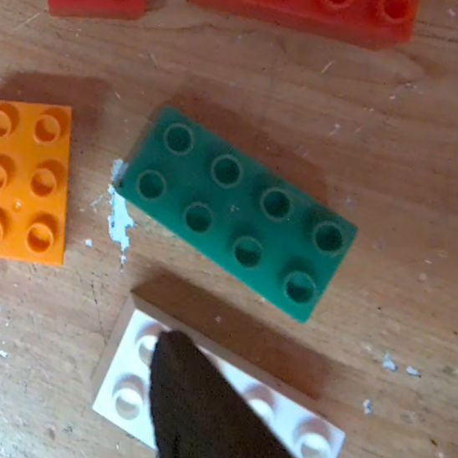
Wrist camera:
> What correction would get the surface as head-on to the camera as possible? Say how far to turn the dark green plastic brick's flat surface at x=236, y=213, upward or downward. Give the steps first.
Normal (right, down, forward): (0.26, 0.12, -0.96)
Result: Turn it upward by 6°.
